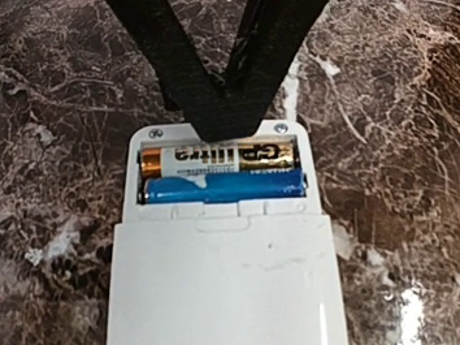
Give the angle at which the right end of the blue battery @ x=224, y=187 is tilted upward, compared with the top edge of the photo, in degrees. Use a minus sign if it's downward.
3
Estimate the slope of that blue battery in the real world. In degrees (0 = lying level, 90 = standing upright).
0°
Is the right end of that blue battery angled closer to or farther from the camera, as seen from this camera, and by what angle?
0°
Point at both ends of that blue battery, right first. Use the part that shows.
x=304, y=184 and x=144, y=192
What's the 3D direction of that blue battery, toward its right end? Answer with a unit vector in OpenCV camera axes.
[1.00, -0.04, 0.01]
